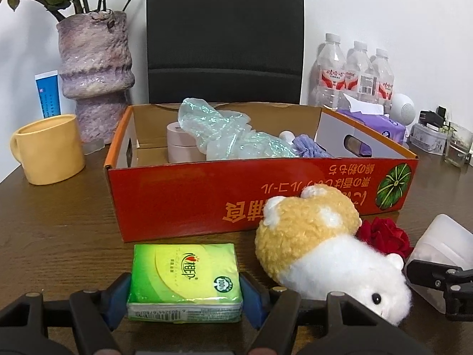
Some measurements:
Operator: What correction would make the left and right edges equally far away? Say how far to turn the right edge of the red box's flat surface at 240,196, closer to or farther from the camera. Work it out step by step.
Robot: Normal (right, down, forward): x=0.28, y=0.51, z=-0.82
Result: Turn it 20 deg closer to the camera
